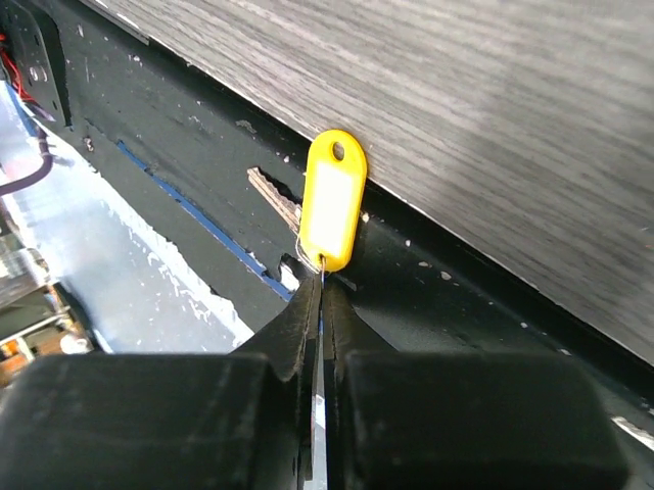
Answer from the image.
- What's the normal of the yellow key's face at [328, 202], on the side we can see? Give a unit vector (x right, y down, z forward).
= x=-0.64, y=0.37, z=-0.67
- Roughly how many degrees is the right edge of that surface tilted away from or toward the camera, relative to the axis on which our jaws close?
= Toward the camera by 39°
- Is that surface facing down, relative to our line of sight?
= Yes
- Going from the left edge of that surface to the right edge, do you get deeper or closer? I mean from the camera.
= Closer
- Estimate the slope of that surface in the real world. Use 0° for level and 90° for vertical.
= 3°
